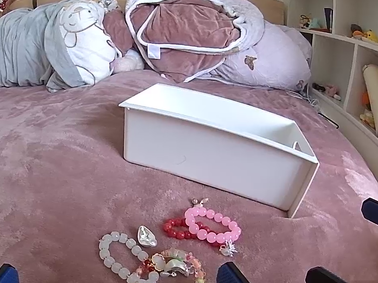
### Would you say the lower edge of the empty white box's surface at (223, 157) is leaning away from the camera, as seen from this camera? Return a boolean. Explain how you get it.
Normal (right, down, forward): (-0.23, 0.46, -0.86)
Result: True

